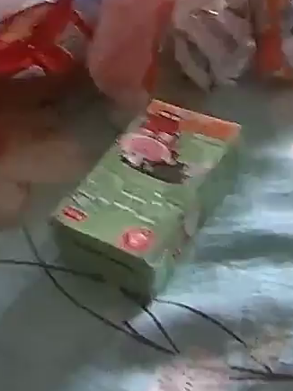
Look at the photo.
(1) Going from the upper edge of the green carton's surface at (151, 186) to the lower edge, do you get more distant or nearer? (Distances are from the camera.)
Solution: nearer
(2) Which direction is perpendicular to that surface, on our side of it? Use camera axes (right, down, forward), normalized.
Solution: (-0.03, -0.55, -0.84)
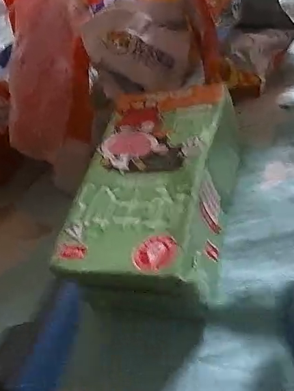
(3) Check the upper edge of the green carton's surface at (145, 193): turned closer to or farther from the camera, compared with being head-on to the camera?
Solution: farther
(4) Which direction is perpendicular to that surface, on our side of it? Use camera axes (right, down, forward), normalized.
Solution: (-0.37, -0.56, -0.74)
